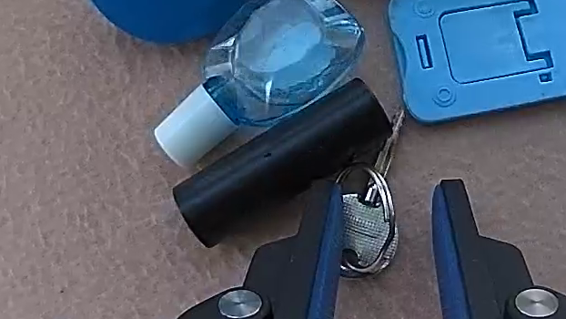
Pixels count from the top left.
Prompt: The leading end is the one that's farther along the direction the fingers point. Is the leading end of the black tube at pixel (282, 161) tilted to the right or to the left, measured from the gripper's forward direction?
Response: To the right

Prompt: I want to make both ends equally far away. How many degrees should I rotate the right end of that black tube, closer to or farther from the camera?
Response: Turn it 4 deg farther from the camera

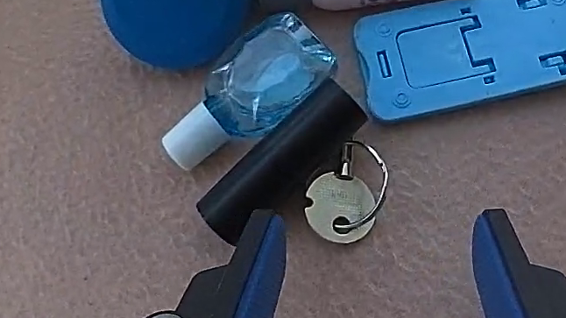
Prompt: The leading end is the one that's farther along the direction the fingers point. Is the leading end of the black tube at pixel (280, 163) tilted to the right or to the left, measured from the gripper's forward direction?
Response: To the right

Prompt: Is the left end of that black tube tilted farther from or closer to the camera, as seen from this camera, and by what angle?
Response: 0 deg

